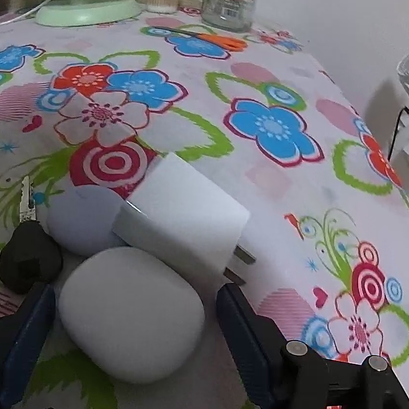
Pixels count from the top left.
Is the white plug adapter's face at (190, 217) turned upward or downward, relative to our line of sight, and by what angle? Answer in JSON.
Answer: {"direction": "up", "degrees": 27}
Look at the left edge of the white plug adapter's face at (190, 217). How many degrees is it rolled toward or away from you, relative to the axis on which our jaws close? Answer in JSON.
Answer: {"direction": "toward", "degrees": 15}
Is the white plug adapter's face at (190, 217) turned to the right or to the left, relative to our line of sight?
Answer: Right
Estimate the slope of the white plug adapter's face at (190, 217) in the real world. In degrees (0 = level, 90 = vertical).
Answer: 18°
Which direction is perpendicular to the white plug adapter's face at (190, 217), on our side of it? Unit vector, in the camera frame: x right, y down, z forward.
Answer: x=0.45, y=-0.45, z=-0.77
